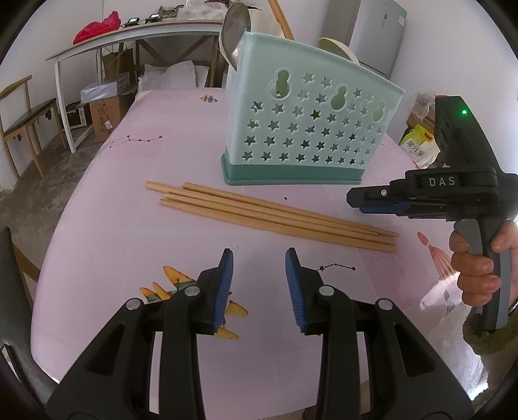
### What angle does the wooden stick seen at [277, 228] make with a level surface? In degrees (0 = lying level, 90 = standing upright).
0°

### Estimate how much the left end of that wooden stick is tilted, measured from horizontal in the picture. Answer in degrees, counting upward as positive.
12

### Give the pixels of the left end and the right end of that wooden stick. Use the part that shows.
[159, 201] and [395, 250]

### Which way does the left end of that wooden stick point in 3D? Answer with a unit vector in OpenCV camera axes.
(-0.98, -0.21, -0.06)

